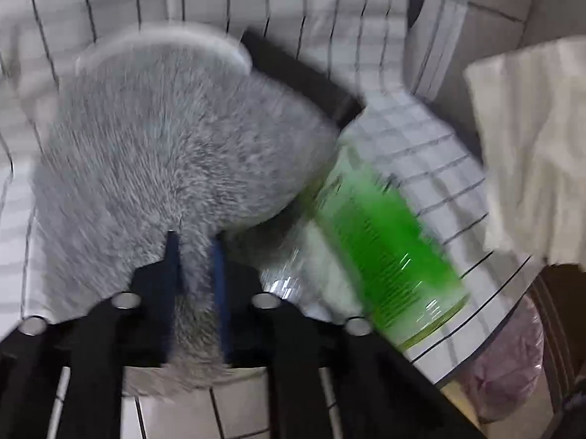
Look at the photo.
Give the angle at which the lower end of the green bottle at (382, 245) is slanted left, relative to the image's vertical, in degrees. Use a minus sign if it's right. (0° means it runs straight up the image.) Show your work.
Ends: lower (430, 333); upper (324, 161)
Result: -32
